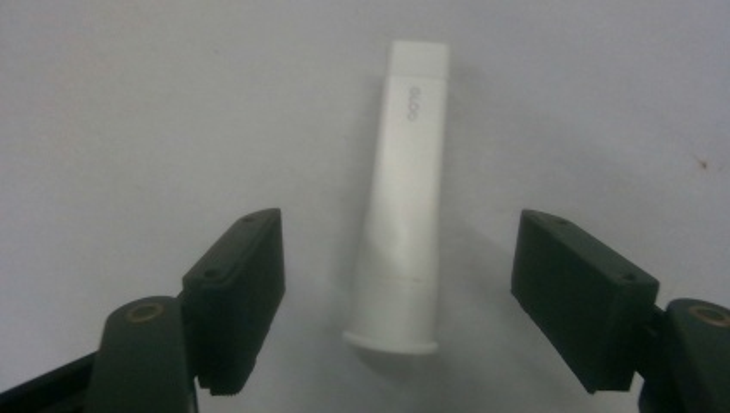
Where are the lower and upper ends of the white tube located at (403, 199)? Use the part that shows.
(385, 351) and (422, 42)

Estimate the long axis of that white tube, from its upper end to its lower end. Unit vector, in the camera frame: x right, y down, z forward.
[-0.13, 0.97, -0.18]

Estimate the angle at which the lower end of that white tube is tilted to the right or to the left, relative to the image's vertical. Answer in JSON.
{"direction": "left", "degrees": 7}

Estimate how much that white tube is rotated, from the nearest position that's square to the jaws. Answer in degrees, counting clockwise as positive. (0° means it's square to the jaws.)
8

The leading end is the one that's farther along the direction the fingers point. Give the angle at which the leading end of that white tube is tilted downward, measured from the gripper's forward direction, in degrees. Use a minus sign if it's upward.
-61

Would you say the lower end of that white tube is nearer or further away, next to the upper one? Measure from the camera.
Nearer.

